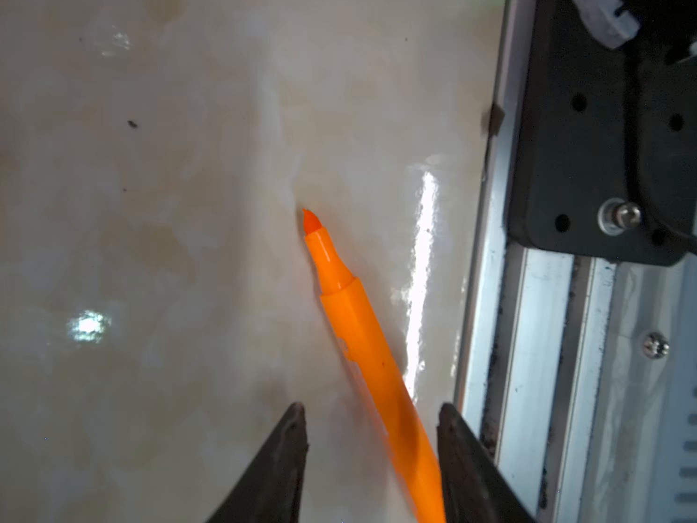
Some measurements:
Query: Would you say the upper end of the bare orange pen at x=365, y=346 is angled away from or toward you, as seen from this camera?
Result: Toward.
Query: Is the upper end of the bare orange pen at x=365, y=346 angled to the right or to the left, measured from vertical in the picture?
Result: Left.
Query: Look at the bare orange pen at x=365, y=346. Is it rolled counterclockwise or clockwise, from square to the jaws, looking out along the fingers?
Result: CCW.
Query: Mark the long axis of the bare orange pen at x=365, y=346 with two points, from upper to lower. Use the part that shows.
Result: x=305, y=209 and x=442, y=522
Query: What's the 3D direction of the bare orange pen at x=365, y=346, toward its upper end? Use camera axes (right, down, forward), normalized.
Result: x=-0.42, y=-0.90, z=-0.10
